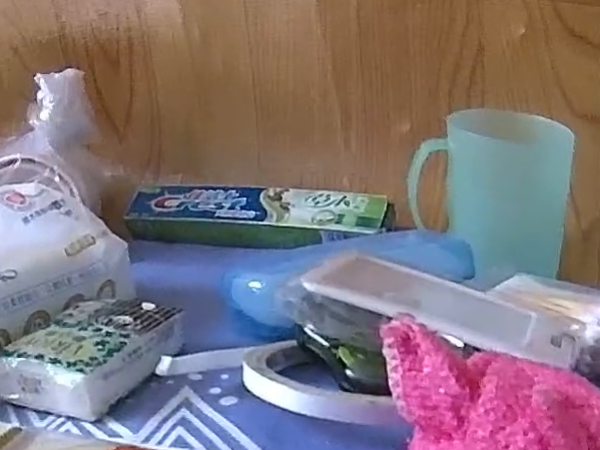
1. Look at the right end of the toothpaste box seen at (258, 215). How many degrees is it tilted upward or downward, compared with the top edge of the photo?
1° downward
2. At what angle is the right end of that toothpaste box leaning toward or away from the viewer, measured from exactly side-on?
21° toward the viewer
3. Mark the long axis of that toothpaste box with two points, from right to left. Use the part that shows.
(392, 221) and (124, 216)
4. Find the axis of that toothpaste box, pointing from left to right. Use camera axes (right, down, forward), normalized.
(0.96, 0.02, -0.29)
